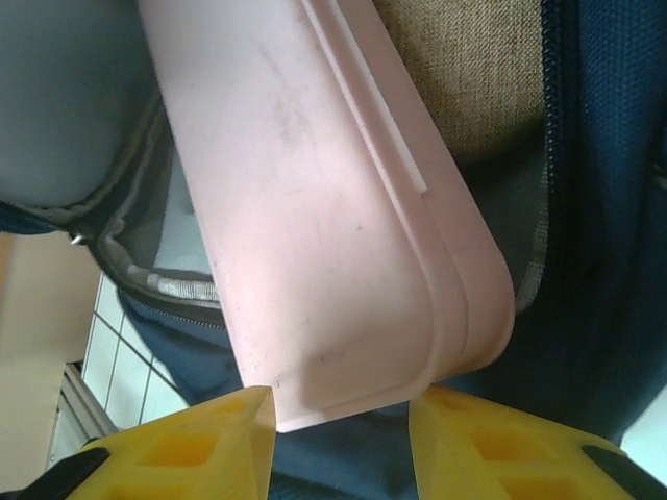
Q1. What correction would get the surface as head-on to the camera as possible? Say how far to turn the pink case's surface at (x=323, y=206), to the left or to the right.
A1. turn it 50° to the right

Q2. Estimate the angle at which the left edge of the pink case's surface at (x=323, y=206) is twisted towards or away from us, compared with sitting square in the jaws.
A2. 48° away from us

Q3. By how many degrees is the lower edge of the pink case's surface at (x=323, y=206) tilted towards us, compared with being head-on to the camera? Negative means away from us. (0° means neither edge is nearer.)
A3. -2

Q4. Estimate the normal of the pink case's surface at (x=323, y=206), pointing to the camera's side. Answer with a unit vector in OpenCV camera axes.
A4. x=-0.75, y=0.09, z=-0.66

